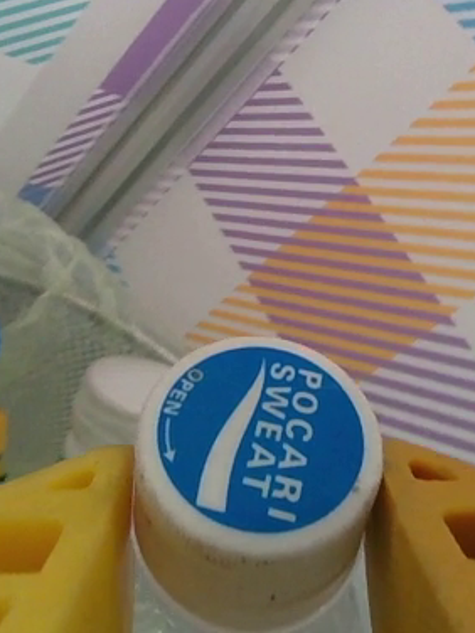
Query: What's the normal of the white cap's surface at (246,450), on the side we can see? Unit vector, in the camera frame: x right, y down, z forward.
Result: (0.08, -0.70, -0.71)
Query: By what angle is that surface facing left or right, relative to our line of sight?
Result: 6 degrees right
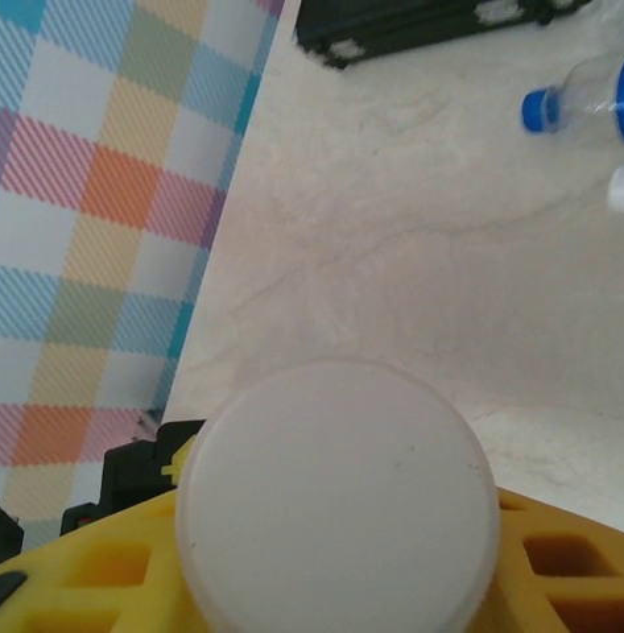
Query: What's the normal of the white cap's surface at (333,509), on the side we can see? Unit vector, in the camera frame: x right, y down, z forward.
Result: (-0.02, -0.60, -0.80)
